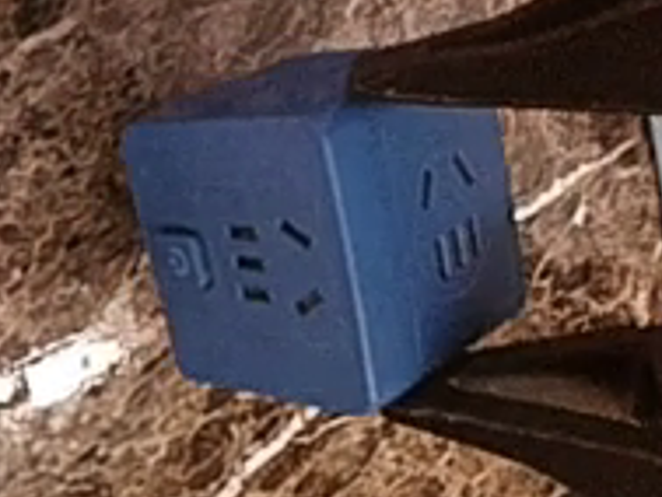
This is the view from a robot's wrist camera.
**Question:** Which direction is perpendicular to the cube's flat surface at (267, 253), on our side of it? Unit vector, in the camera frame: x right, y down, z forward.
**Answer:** (-0.62, 0.32, -0.71)

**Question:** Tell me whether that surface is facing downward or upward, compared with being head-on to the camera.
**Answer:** downward

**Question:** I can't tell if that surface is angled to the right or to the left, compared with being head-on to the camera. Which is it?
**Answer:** to the left

